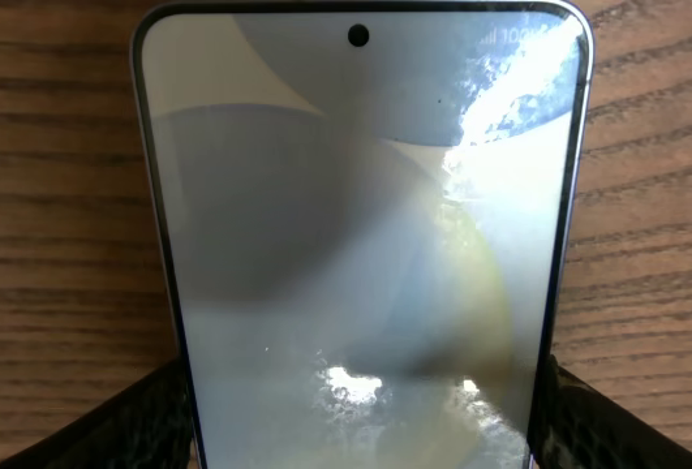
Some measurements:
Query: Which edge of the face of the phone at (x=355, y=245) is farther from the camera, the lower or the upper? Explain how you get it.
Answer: Normal (right, down, forward): (-0.06, 0.33, -0.94)
Result: the lower edge
